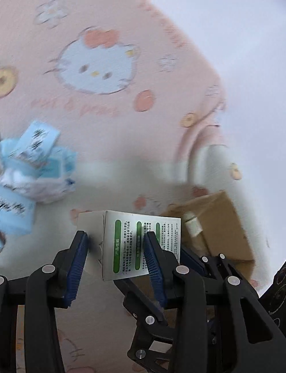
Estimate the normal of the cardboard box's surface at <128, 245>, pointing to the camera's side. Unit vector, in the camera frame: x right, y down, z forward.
[0.65, -0.17, -0.74]
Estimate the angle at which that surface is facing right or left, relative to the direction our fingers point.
35 deg right
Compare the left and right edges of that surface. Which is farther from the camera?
the right edge
